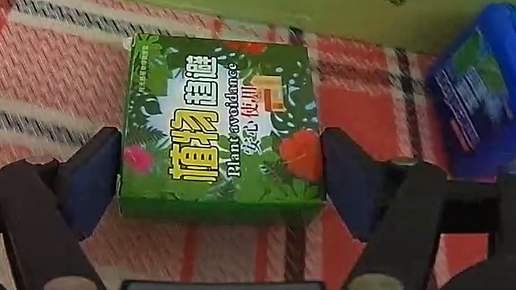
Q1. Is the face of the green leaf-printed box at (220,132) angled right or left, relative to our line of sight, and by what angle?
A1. 8 degrees right

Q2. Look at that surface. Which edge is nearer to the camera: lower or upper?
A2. the lower edge

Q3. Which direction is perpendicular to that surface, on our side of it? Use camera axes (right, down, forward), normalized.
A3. [0.18, -0.40, -0.90]

